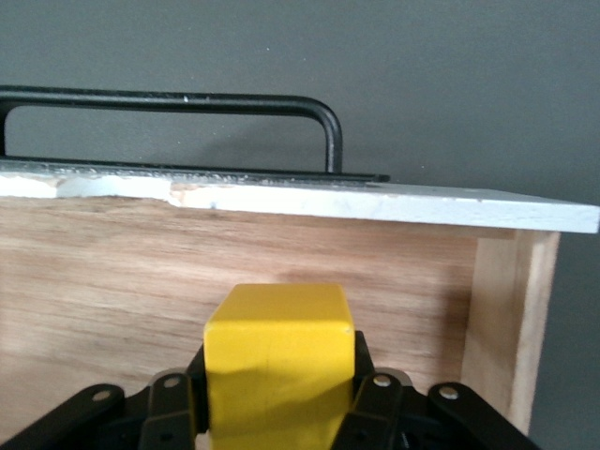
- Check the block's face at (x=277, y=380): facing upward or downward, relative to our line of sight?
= downward
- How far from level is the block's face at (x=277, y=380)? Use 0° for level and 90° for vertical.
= 7 deg
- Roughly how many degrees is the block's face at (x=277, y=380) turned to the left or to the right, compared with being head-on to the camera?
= to the left by 4 deg
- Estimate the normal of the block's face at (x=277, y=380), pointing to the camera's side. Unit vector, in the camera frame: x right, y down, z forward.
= x=0.00, y=0.09, z=-1.00
